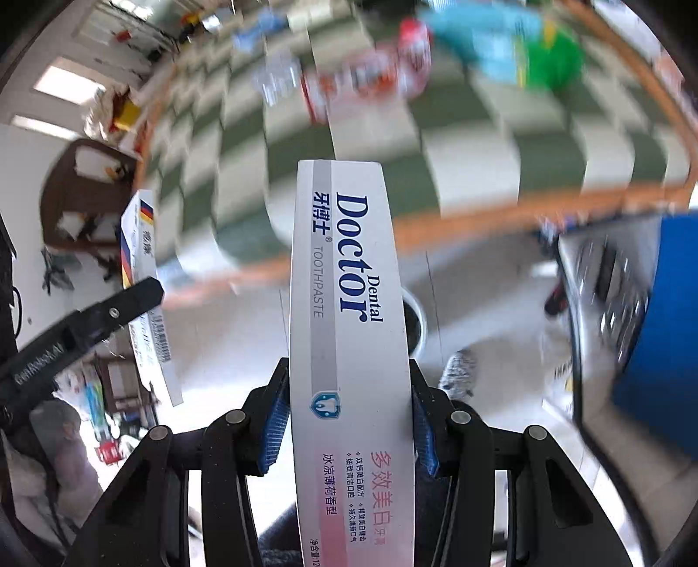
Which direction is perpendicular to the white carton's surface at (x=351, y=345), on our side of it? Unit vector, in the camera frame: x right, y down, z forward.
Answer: [0.13, -0.39, -0.91]
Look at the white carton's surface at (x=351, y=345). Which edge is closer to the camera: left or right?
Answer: Left.
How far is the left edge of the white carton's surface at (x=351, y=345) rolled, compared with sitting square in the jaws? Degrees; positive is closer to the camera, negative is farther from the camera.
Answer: 7
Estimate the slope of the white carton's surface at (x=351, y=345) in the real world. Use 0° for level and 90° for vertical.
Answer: 33°.
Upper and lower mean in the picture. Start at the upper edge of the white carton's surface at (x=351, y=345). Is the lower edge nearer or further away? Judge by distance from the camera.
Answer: Nearer.
